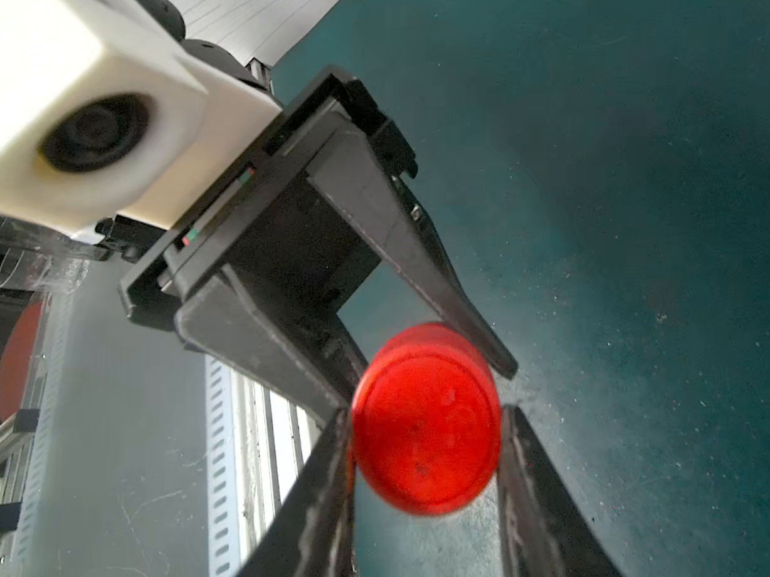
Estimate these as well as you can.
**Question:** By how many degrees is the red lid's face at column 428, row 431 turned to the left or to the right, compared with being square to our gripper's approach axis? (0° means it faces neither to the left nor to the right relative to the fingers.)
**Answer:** 4 degrees to the left

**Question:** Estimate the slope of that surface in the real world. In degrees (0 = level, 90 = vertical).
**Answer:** 35 degrees

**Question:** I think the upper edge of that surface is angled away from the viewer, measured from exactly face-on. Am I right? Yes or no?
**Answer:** no

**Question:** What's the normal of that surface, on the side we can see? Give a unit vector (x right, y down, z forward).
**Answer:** (-0.14, 0.14, -0.98)

